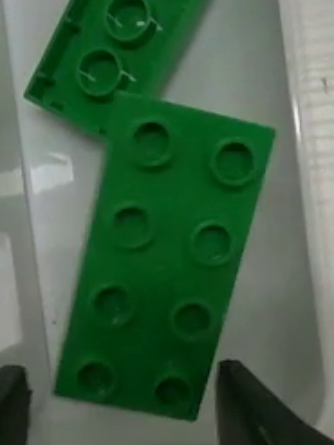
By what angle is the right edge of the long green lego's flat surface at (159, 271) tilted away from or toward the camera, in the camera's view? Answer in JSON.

{"direction": "toward", "degrees": 4}

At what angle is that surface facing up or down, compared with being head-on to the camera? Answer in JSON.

{"direction": "down", "degrees": 4}

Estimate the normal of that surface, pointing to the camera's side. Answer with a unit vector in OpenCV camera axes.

x=-0.06, y=0.01, z=-1.00

